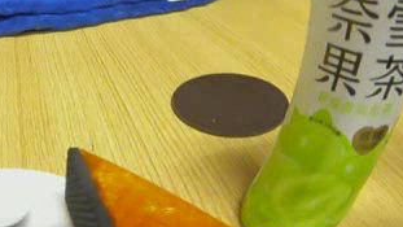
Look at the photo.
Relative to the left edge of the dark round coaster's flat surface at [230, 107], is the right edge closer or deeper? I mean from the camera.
Deeper
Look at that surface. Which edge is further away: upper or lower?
Upper
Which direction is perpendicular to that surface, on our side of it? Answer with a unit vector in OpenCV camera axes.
[0.09, -0.78, -0.62]
